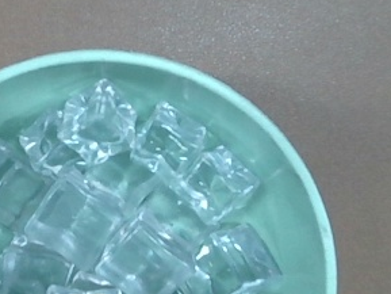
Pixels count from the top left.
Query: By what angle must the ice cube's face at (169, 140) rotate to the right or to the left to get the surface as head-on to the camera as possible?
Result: Turn it 2° left.
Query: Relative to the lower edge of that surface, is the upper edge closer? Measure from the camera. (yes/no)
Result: Yes.
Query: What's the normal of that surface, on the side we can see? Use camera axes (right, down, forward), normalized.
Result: x=0.09, y=0.33, z=-0.94
